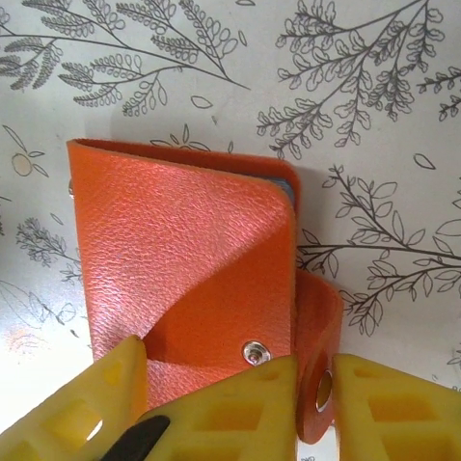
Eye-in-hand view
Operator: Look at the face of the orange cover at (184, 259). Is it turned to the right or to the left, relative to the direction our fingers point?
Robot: left
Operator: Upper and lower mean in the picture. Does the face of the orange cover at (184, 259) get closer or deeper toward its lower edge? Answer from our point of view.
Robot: deeper
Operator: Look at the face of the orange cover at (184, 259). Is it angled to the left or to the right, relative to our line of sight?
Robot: left
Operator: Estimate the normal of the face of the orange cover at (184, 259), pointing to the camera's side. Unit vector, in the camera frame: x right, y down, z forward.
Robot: x=-0.50, y=0.29, z=-0.81
